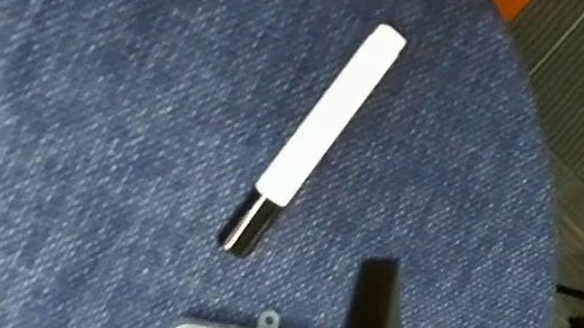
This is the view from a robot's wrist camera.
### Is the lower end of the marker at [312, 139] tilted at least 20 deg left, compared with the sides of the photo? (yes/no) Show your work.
Ends: lower [228, 252]; upper [394, 28]
Result: Yes

